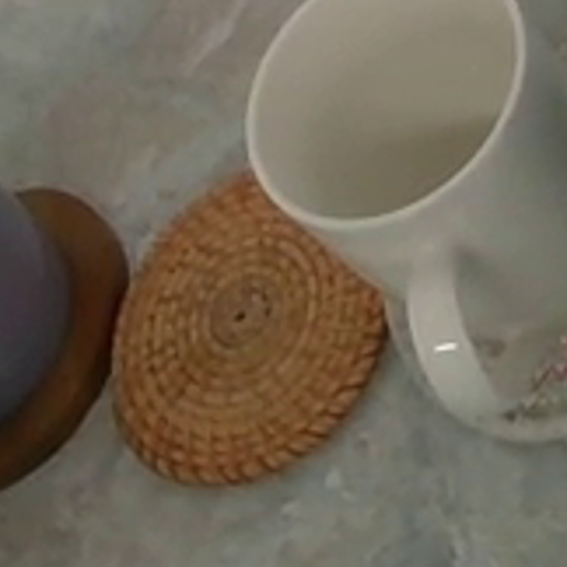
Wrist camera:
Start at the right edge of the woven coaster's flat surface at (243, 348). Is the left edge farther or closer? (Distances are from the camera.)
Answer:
Farther.
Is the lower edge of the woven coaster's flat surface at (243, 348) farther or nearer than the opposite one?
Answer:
Nearer.
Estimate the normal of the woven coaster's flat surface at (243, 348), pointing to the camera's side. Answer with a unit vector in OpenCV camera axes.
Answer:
[-0.50, -0.42, -0.76]
